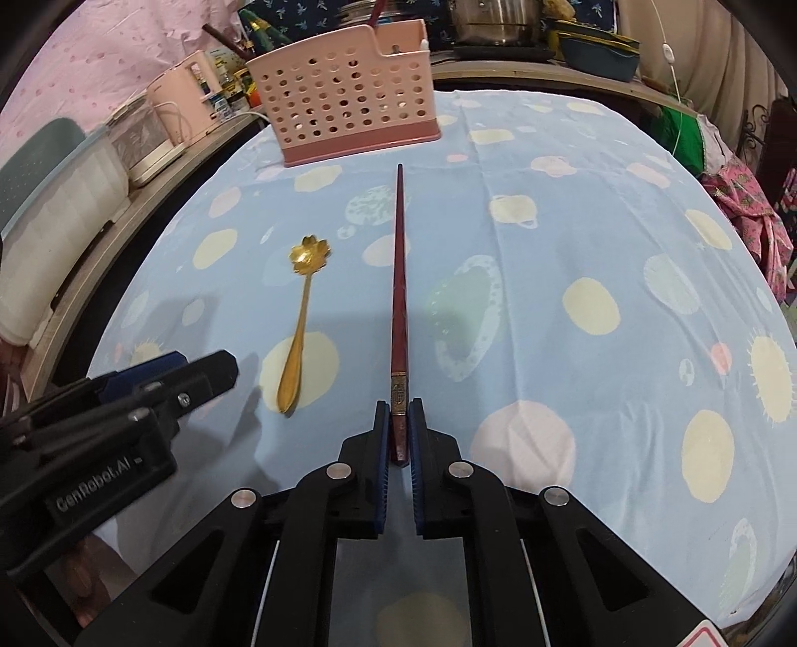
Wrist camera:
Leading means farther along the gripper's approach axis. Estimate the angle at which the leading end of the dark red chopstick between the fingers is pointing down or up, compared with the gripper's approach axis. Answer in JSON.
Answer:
{"direction": "up", "degrees": 41}
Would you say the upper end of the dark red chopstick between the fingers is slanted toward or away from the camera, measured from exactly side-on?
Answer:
Away
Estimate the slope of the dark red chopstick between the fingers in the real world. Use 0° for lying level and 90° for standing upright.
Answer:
1°
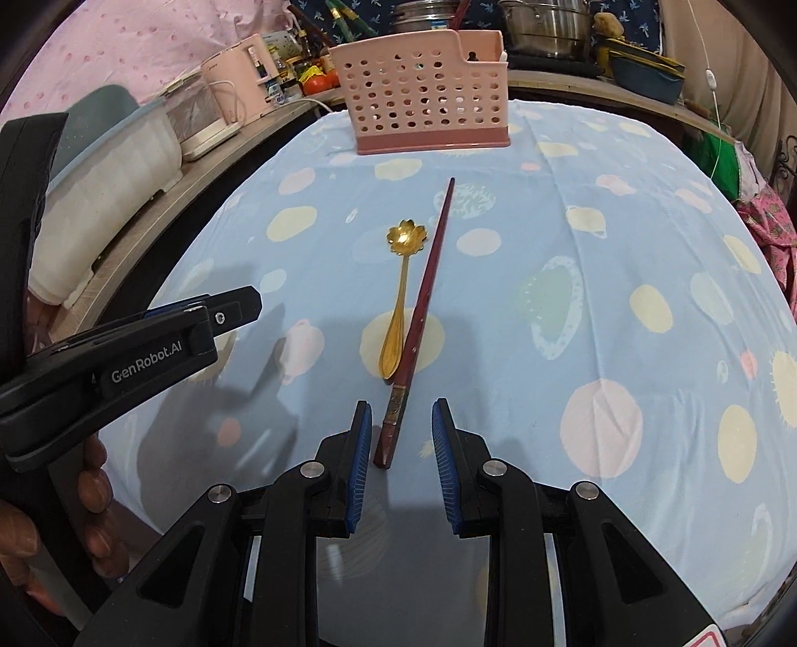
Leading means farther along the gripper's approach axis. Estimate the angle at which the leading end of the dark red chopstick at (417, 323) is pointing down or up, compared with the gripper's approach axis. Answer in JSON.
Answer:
{"direction": "up", "degrees": 43}
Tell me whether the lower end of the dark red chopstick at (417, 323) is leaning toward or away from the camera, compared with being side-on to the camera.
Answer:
Toward
